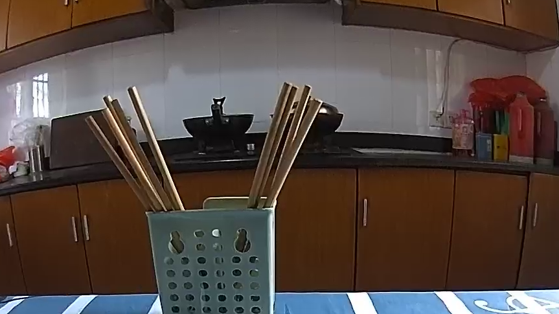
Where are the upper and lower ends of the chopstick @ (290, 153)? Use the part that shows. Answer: (315, 98) and (266, 208)
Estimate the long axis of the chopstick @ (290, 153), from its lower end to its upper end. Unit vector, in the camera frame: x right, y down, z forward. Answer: [0.37, -0.87, -0.32]
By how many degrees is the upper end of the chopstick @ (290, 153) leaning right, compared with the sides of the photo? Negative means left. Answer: 24
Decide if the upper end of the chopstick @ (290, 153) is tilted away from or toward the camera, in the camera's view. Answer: toward
